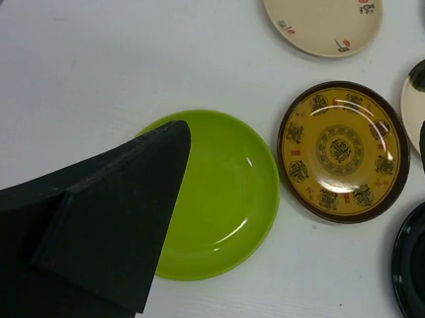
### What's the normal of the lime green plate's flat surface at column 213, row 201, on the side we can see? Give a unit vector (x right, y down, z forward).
(0.02, -0.12, -0.99)

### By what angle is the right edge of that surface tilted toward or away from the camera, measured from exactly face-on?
2 deg away

